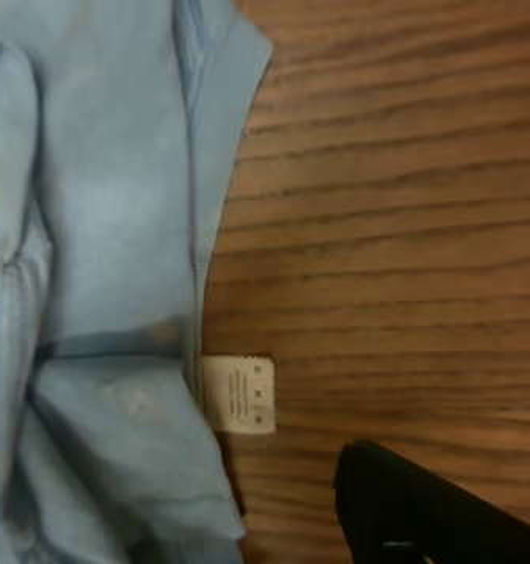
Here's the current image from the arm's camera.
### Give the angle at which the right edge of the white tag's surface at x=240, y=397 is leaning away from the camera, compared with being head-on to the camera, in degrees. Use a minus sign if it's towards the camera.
3

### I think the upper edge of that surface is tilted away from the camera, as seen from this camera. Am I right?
no

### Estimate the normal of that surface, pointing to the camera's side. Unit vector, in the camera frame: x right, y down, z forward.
x=0.10, y=0.10, z=-0.99

